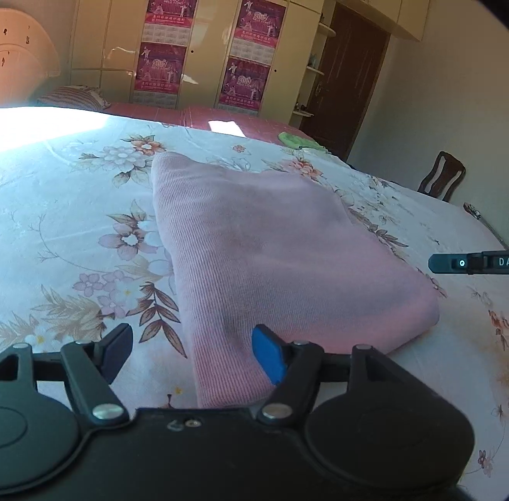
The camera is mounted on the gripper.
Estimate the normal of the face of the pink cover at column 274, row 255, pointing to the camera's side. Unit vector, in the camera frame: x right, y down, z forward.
x=0.39, y=-0.72, z=-0.58
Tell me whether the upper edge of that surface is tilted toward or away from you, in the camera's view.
away from me
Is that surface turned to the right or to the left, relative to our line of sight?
to the right
